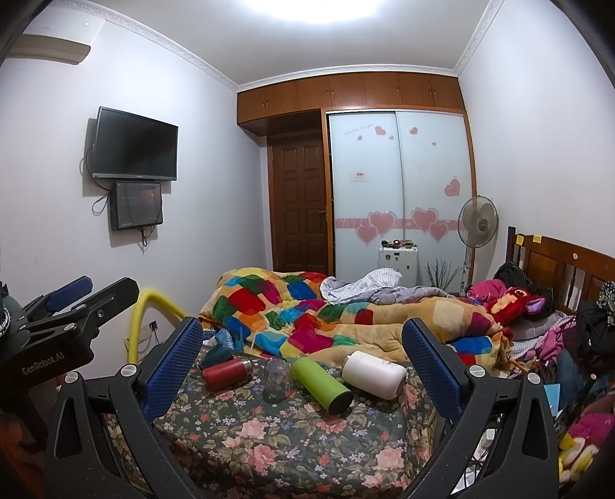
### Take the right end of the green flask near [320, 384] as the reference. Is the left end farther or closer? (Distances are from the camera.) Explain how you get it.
Ends: left [294, 358]; right [346, 409]
Axis, right to left (right, down, forward): (-0.53, -0.16, 0.83)
Result: Farther.

